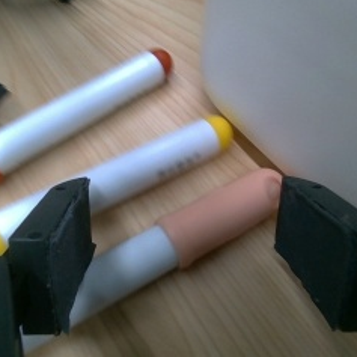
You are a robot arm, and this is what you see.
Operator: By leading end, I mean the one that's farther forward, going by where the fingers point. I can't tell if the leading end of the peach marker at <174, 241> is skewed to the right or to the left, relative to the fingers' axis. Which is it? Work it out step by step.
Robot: Ends: right <282, 179>; left <61, 305>
Axis, left to right (right, down, forward): x=0.84, y=-0.42, z=0.35
Fingers: x=-0.07, y=-0.30, z=0.95
Result: right
